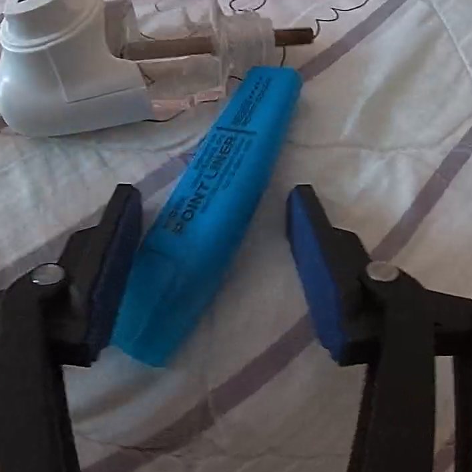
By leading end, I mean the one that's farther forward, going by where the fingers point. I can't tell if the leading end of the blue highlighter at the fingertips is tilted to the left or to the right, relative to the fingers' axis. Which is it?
right
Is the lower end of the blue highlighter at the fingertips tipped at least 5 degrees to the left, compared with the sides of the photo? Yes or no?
yes
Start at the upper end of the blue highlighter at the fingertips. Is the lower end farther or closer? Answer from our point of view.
closer
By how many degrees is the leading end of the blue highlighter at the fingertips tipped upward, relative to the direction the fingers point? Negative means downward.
36
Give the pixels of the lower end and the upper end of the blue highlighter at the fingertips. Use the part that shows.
(133,357) and (279,63)
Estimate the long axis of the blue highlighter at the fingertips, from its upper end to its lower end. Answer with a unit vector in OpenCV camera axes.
[-0.38, 0.87, -0.32]
